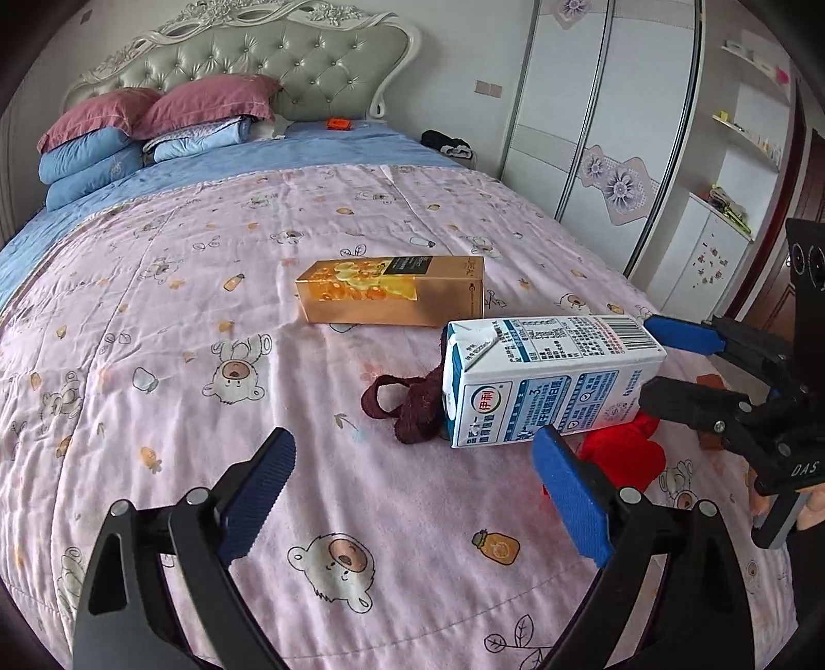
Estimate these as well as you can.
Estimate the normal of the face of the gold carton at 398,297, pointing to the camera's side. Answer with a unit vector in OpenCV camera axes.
[-0.19, 0.61, -0.77]
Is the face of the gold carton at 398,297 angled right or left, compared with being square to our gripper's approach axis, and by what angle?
12 degrees left
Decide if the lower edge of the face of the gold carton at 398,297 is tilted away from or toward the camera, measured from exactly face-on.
away
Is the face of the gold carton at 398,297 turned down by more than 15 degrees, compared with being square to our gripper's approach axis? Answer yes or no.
yes
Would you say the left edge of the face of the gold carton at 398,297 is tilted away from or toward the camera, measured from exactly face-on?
away
